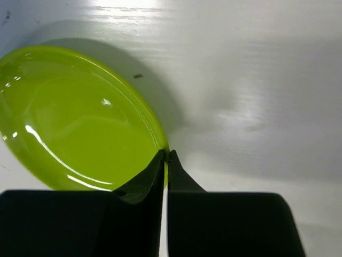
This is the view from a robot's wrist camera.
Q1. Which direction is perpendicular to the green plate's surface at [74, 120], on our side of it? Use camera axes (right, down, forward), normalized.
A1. (-0.22, 0.50, -0.84)

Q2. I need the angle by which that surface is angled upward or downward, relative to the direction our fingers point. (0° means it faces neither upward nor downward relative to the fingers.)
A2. up by 19°

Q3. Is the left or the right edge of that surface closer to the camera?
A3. right

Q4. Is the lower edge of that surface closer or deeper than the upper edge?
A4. deeper

